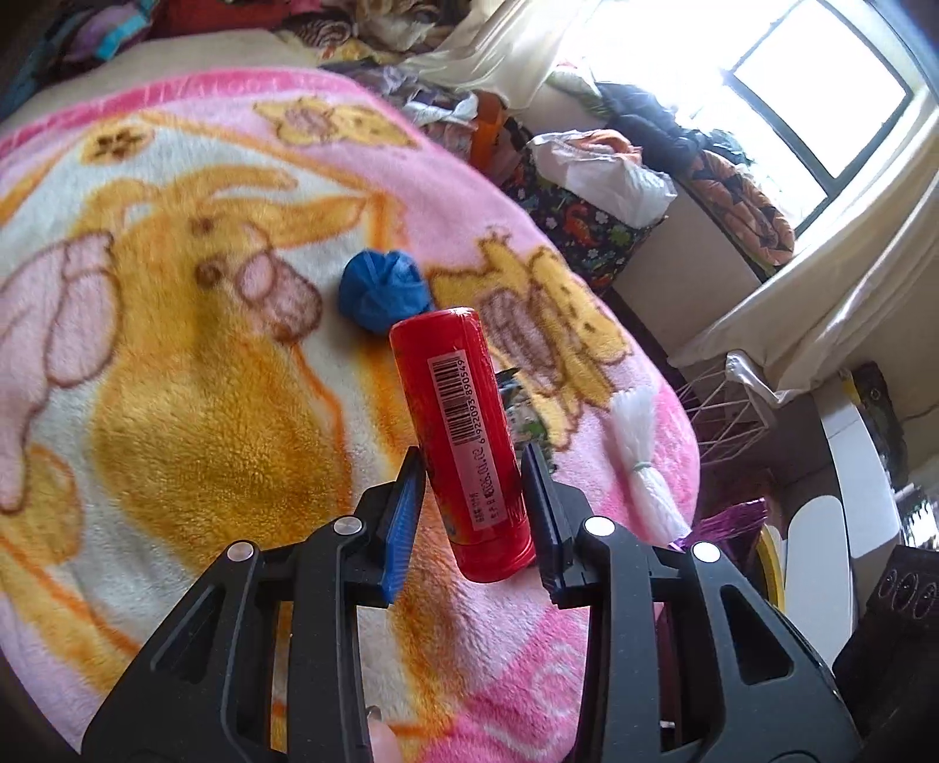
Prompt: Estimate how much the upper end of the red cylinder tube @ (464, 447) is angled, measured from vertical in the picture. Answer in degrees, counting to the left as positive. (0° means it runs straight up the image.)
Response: 16

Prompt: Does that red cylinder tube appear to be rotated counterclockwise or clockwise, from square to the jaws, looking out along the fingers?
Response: CCW

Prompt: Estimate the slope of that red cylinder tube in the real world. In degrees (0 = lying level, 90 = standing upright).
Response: 23 degrees

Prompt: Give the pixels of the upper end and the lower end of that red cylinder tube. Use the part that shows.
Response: (428, 312) and (502, 580)

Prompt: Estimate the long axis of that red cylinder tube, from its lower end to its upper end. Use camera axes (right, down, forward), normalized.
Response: (-0.26, -0.97, 0.01)

